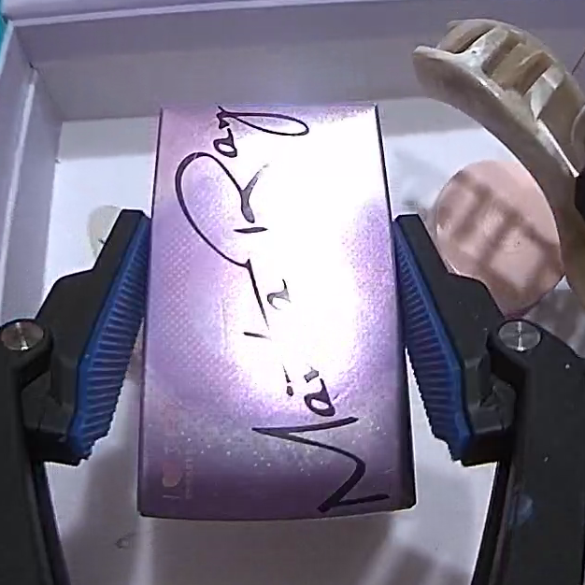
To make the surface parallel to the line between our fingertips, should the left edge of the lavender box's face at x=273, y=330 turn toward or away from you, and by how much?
0 degrees
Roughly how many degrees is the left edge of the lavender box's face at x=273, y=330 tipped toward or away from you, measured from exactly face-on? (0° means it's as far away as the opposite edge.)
2 degrees toward
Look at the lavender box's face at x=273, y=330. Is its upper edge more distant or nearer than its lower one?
more distant
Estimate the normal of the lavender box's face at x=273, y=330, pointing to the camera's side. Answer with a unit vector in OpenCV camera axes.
[0.07, -0.24, -0.97]
